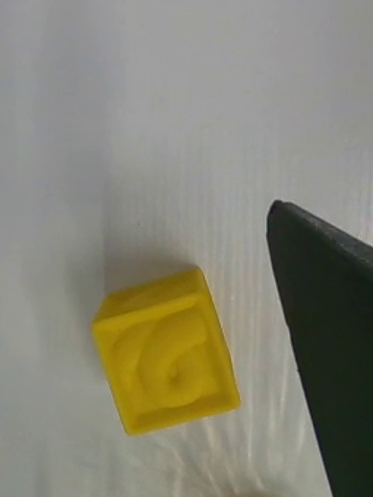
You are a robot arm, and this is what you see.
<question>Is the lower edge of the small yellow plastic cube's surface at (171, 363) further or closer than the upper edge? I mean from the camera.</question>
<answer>Further.</answer>
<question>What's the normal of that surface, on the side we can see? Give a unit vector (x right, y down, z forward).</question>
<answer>[0.05, 0.17, -0.98]</answer>
